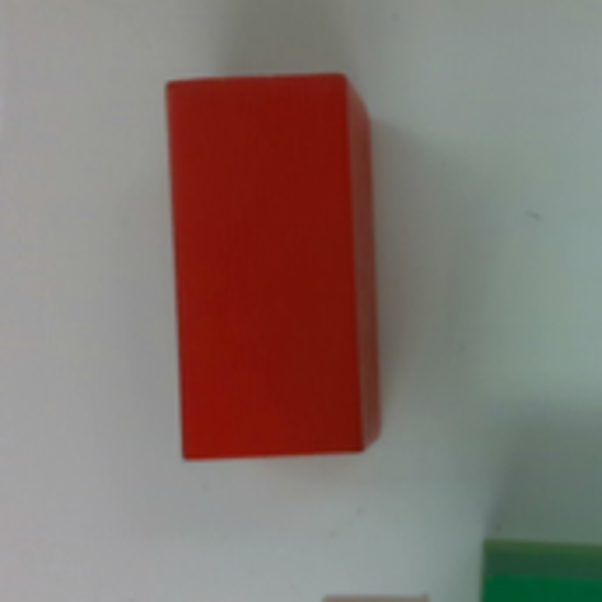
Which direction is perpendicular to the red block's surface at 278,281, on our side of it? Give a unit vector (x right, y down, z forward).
x=-0.13, y=0.01, z=-0.99
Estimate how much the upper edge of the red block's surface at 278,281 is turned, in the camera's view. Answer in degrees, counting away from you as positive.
1
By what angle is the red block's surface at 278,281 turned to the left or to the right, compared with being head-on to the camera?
Left by 9°
